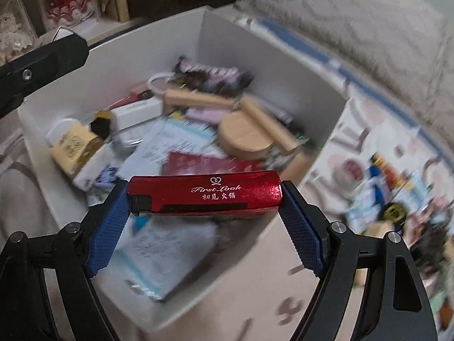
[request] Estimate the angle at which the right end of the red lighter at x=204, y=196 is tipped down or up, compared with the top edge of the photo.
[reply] Up by 3°
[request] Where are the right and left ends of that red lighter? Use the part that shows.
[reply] x=282, y=189 and x=126, y=196
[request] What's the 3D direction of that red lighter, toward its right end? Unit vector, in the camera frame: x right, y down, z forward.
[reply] [0.99, -0.06, 0.12]
